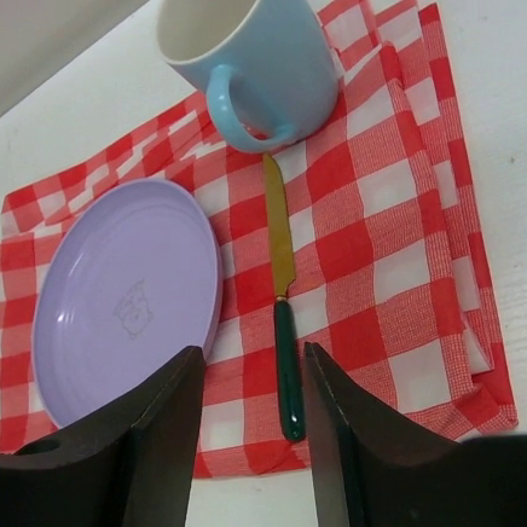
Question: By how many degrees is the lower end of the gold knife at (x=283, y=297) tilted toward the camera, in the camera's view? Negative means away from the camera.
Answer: 25

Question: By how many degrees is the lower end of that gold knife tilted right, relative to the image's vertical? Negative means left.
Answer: 4

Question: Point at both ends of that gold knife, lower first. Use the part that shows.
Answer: (x=293, y=441) and (x=274, y=153)

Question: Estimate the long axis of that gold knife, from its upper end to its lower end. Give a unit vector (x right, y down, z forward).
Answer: [0.04, 0.89, -0.45]

